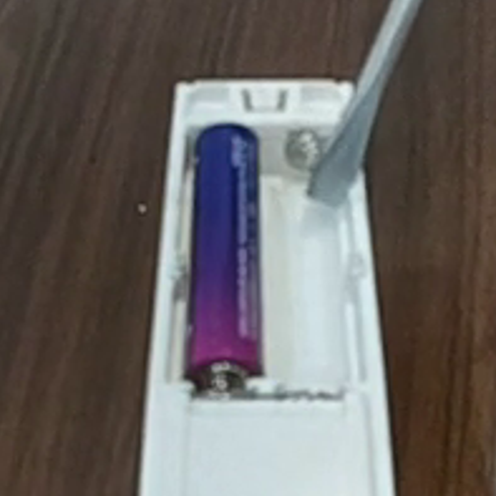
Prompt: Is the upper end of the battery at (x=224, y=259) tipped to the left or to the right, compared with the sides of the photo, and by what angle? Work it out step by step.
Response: Ends: upper (x=222, y=124); lower (x=227, y=394)
Result: 1° left

